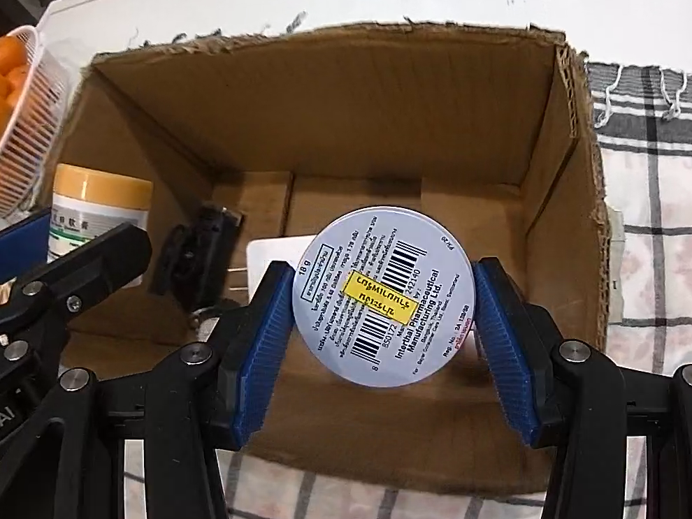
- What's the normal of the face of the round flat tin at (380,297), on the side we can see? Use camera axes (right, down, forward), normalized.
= (-0.20, 0.06, -0.98)
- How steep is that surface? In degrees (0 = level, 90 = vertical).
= 16 degrees.
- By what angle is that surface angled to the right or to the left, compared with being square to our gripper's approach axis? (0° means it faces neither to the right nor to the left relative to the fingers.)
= Left by 8 degrees.
